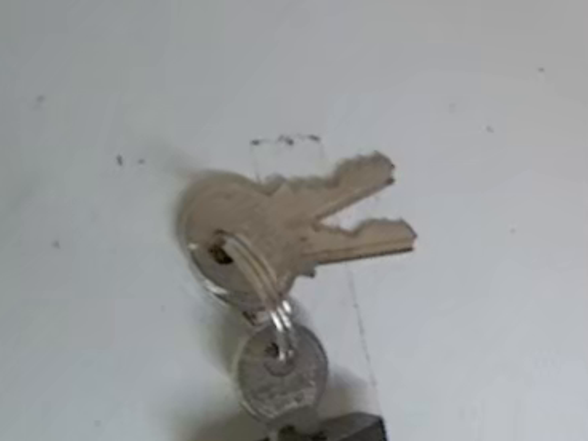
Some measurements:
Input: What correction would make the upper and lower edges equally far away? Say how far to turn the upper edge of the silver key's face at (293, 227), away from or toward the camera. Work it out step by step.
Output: Normal (right, down, forward): x=0.53, y=-0.06, z=-0.84
Result: Turn it toward the camera by 4°.
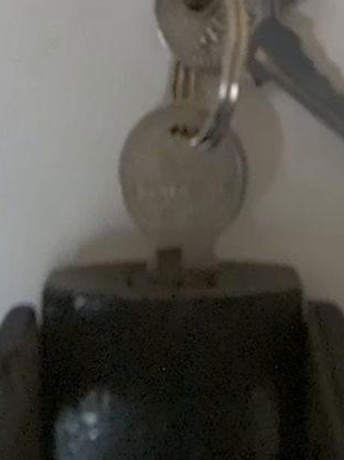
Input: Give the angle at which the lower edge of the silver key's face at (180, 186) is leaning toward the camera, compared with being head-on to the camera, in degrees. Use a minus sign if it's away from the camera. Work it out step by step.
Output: Normal (right, down, forward): x=0.01, y=0.22, z=-0.98
Result: -10
